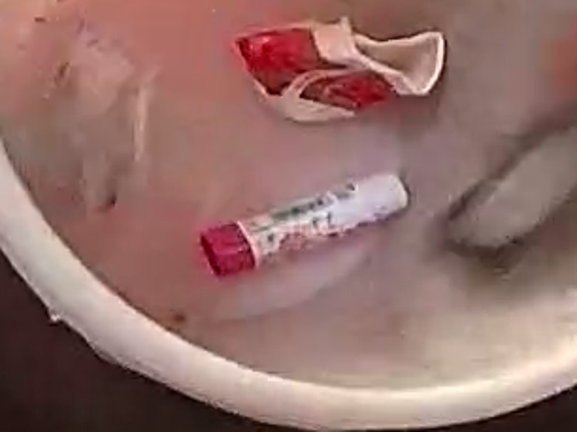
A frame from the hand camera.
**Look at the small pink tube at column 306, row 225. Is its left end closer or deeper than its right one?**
Closer

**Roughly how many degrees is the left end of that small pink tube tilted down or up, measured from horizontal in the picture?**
Down by 20°

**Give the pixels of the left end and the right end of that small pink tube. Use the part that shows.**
column 205, row 259 and column 404, row 186

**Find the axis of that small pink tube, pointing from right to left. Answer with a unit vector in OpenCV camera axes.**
x=-0.91, y=0.39, z=-0.15

